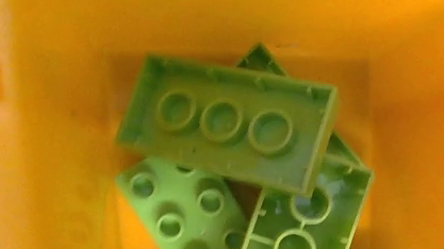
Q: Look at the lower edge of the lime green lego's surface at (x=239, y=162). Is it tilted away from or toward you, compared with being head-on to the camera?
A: toward
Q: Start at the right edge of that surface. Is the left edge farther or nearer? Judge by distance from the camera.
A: farther
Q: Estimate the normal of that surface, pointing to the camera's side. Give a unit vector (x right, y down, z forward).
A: (-0.31, -0.34, -0.88)
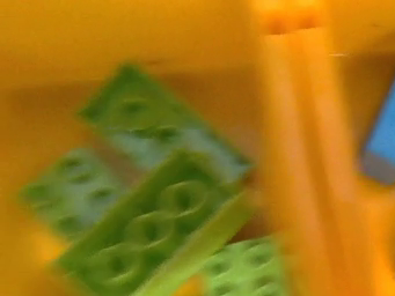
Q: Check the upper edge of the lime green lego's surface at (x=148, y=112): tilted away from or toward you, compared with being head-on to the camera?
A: away
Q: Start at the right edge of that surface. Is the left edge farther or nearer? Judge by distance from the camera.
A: farther
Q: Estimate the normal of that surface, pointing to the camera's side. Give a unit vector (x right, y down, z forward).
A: (-0.25, -0.23, -0.94)
